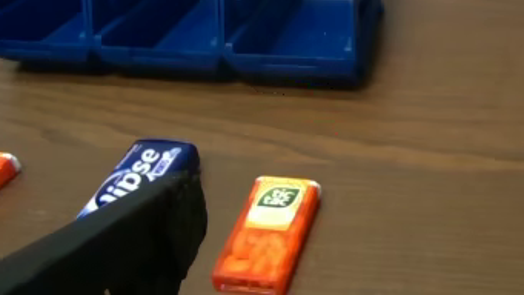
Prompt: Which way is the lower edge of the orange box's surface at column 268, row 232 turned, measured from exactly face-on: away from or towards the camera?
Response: Towards.

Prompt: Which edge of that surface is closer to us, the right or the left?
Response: Right.

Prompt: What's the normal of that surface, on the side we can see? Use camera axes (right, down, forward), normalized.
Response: [-0.20, -0.68, -0.70]

